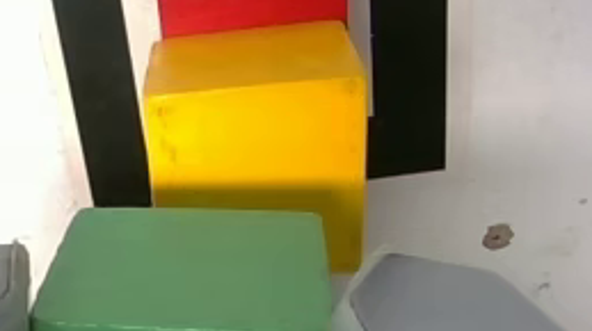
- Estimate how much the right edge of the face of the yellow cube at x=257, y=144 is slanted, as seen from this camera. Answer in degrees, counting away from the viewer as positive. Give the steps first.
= Normal (right, down, forward): (0.04, 0.32, -0.95)
Result: 0
